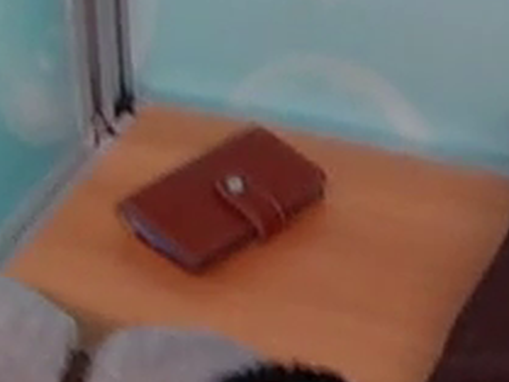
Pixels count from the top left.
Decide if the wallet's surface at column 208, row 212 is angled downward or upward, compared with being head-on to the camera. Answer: up
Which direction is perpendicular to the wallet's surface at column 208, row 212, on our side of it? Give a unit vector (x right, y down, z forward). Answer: [-0.04, -0.77, -0.64]
